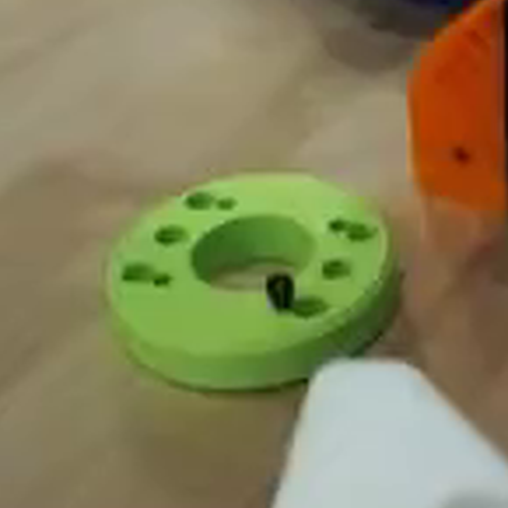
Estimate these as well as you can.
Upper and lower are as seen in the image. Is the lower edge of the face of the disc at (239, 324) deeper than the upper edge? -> no
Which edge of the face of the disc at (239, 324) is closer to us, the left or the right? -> right
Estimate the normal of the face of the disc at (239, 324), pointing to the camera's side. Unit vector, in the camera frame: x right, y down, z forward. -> [-0.14, -0.76, -0.64]
